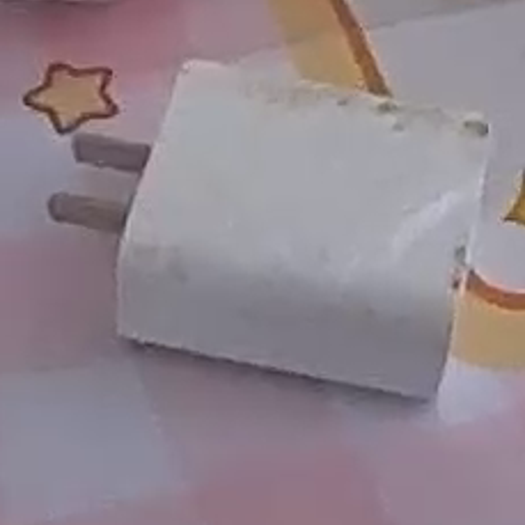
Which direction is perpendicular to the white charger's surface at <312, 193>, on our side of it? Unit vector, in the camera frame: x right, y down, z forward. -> x=0.04, y=-0.58, z=-0.82
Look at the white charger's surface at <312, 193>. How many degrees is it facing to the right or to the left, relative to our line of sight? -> right by 5°
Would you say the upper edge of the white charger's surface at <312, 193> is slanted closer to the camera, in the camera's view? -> no
